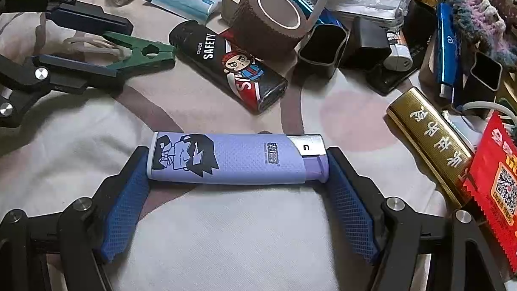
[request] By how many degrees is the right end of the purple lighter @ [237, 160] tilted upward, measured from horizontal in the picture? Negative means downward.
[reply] -1
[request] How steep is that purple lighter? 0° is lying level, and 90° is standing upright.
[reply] 1 degree
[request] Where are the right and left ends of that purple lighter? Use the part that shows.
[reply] [328, 159] and [147, 154]
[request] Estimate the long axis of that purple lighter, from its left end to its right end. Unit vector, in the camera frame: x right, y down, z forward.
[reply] (1.00, 0.02, 0.08)
